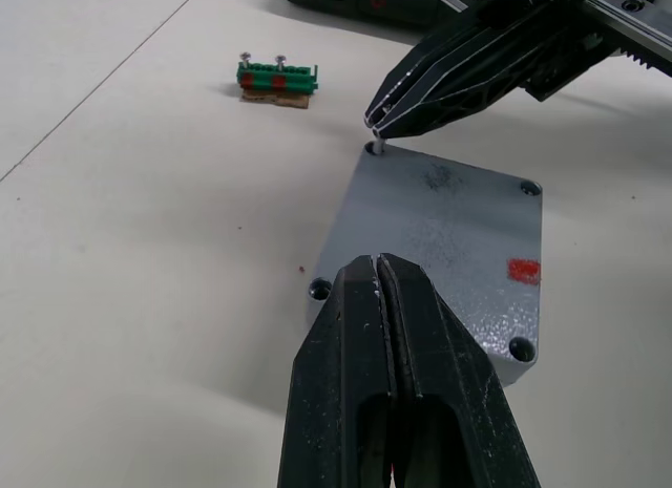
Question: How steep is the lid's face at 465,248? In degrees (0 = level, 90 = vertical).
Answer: 3°

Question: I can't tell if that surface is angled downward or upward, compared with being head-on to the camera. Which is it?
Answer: Up

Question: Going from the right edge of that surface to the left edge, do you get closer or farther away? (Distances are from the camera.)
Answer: Closer

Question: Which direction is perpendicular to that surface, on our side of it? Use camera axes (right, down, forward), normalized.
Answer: x=0.09, y=-0.52, z=-0.85

